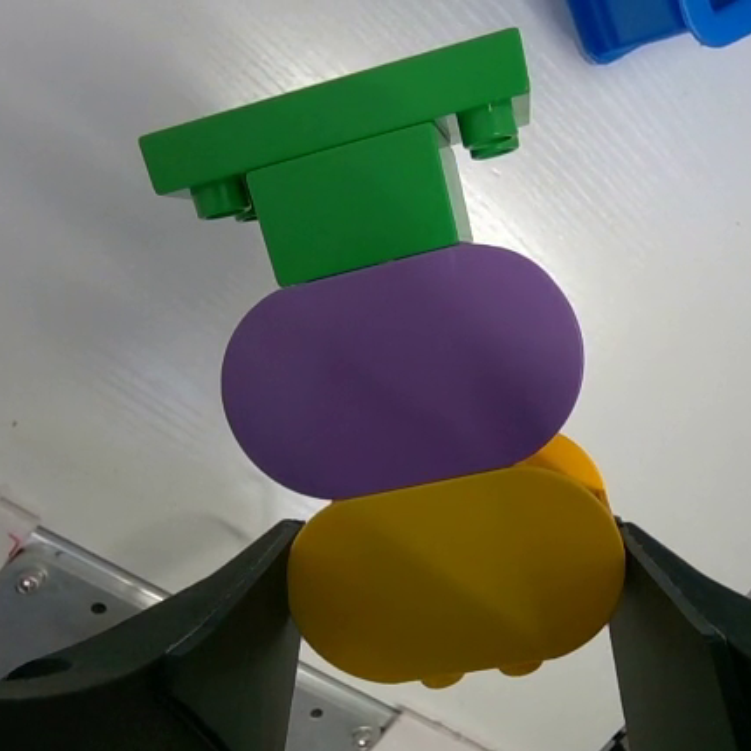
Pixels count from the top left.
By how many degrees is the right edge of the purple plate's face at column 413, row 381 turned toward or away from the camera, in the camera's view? 8 deg toward the camera
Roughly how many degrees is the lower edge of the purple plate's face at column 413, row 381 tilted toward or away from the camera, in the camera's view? 11 deg away from the camera
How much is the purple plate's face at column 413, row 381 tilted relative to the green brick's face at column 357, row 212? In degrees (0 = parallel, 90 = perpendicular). 2 deg
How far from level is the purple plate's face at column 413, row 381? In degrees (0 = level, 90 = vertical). 20 deg
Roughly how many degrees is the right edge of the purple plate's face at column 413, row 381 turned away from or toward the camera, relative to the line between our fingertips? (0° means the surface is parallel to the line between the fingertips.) 4 deg toward the camera
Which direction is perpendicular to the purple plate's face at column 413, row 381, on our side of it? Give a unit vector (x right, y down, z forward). x=-0.19, y=0.18, z=-0.96
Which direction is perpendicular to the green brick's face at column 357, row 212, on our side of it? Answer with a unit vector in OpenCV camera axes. x=-0.22, y=0.16, z=-0.96
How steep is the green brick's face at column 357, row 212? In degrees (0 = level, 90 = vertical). 22 deg
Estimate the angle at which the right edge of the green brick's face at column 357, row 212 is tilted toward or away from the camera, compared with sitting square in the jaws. 6 deg toward the camera
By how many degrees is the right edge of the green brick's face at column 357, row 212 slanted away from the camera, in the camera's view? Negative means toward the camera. -14
